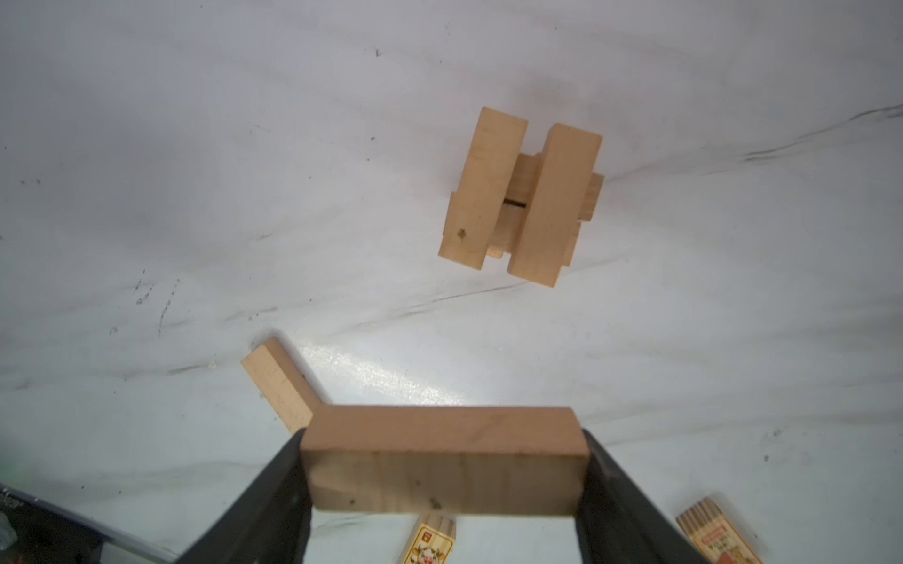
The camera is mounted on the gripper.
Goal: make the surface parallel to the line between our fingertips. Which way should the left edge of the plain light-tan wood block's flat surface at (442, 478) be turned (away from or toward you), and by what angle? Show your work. Normal (right, down, forward): (0.01, 0.40, -0.92)
Line between the fingertips: (1.00, 0.00, 0.04)
Result: turn it 2 deg toward me
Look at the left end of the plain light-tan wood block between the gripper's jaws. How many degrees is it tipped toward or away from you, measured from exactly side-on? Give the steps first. Ends: left (297, 461); right (591, 465)
Axis, right to left (right, down, forward): (-1.00, -0.01, -0.02)
Result: 0 deg
